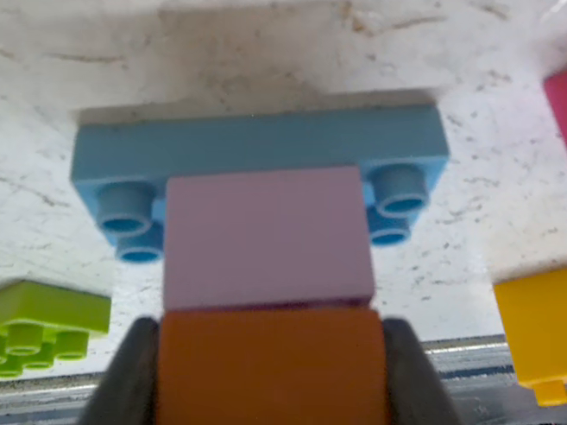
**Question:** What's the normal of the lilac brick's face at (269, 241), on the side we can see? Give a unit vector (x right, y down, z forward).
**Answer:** x=0.02, y=-0.44, z=-0.90

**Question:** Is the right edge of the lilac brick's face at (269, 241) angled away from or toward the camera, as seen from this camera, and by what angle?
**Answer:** 0 deg

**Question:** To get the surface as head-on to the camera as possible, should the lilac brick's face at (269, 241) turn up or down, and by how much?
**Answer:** turn it 23 deg down

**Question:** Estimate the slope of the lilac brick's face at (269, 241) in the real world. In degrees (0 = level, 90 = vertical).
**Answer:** 85 deg

